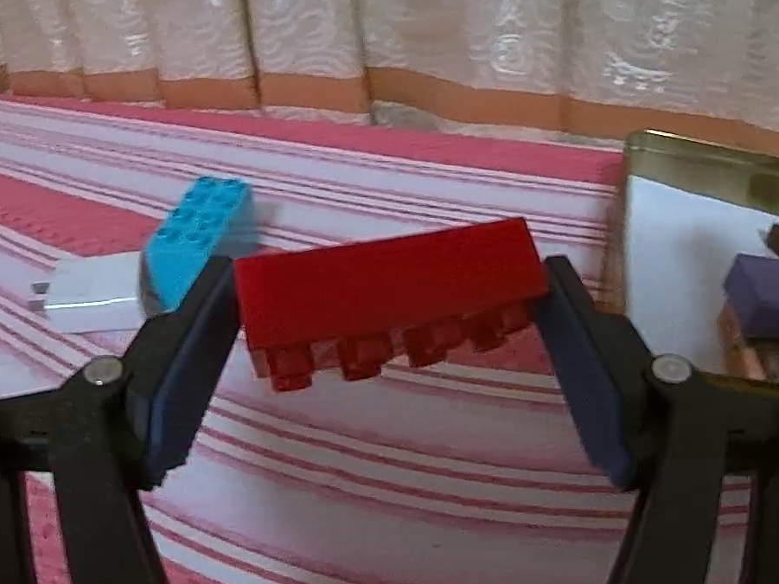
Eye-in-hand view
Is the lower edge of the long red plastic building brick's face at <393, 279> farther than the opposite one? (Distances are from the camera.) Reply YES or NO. NO
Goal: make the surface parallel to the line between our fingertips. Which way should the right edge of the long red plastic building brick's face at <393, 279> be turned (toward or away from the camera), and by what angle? turn it toward the camera by 5°
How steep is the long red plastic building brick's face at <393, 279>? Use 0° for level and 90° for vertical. 25°
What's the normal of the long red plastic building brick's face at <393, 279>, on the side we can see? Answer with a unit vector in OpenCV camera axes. x=0.11, y=-0.39, z=-0.91
